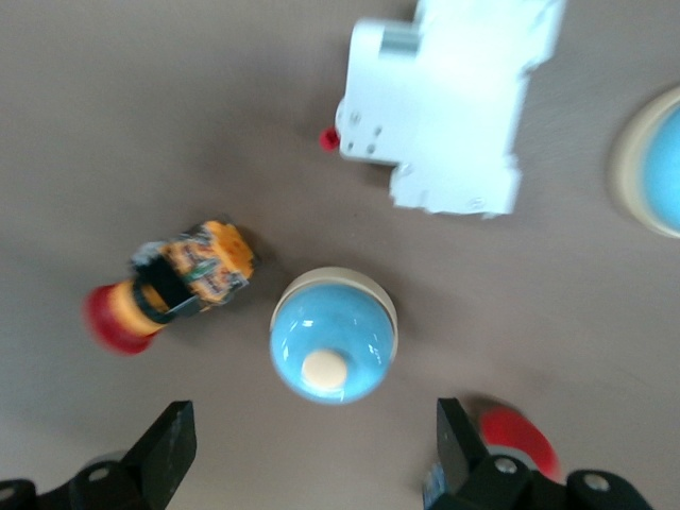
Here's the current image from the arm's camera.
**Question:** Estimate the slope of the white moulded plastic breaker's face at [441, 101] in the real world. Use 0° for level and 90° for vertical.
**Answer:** 0°

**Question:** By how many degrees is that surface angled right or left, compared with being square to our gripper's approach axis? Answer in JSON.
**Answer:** {"direction": "left", "degrees": 7}

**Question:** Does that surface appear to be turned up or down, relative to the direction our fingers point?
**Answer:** Down

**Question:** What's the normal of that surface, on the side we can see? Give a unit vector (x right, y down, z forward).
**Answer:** x=-0.11, y=0.33, z=-0.94

